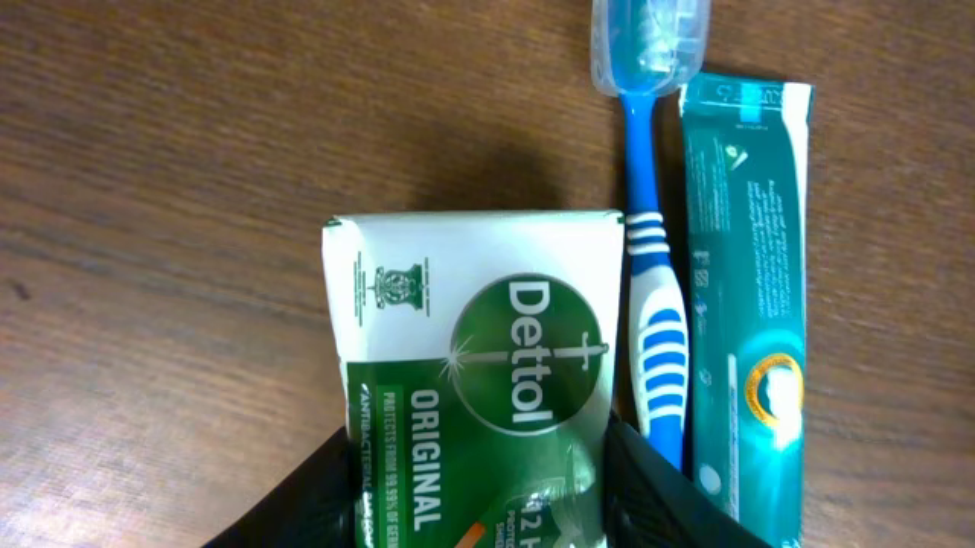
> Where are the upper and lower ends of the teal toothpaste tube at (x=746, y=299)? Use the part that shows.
(x=744, y=66) and (x=746, y=541)
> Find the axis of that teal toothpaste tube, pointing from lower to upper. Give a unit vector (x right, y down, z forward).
(0.03, -1.00, 0.07)
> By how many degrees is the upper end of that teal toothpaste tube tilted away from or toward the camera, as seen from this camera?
2 degrees away from the camera.
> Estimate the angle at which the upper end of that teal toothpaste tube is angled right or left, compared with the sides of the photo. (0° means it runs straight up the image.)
0 degrees.
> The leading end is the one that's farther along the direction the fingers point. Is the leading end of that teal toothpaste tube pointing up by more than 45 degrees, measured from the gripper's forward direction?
Yes.
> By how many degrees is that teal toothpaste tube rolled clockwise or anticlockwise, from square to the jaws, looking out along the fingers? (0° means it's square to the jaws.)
1 degree clockwise.
